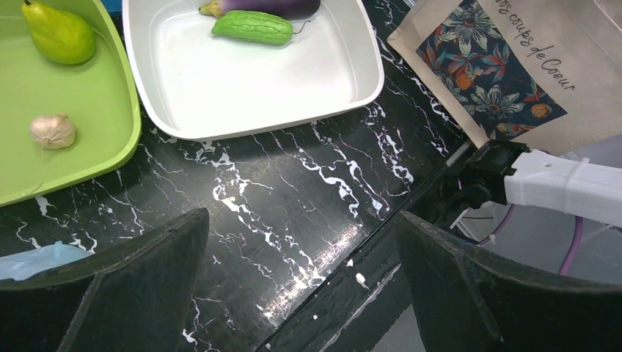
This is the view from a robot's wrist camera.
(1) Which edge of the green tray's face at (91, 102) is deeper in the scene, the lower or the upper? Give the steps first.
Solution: Normal (right, down, forward): (0.22, -0.24, -0.95)
Result: upper
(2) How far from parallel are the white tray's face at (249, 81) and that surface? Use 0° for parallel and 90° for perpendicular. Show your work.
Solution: Normal (right, down, forward): (0.22, -0.23, -0.95)
Other normal: (0.22, -0.24, -0.95)
Result: 1°
